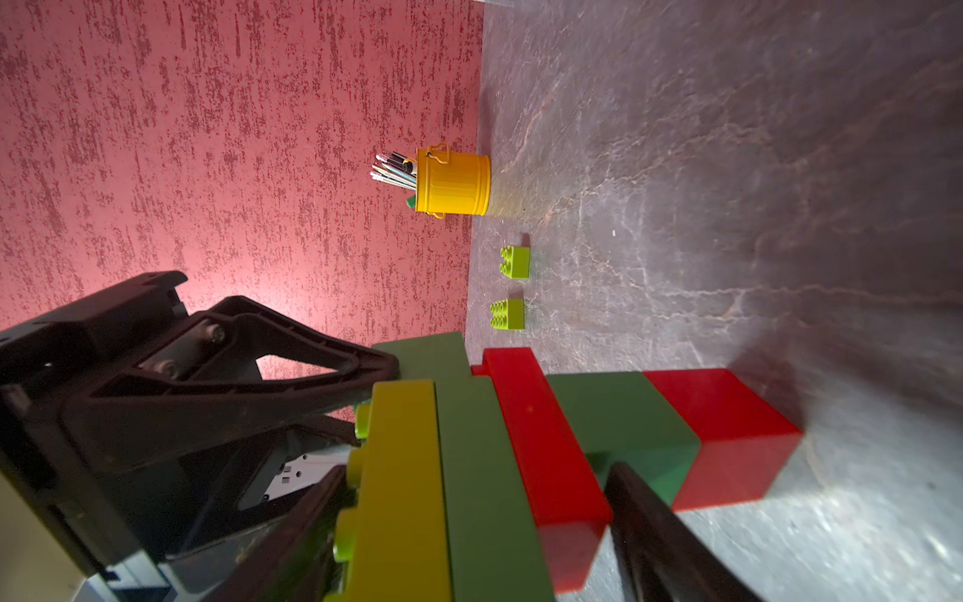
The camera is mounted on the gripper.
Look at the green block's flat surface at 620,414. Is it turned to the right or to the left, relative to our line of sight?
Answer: right
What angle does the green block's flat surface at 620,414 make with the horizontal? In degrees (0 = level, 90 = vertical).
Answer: 89 degrees
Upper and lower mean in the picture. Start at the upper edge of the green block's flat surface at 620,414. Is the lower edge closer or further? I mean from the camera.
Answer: closer
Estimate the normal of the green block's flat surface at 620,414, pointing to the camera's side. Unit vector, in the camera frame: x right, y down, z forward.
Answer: (0.07, -0.90, -0.43)
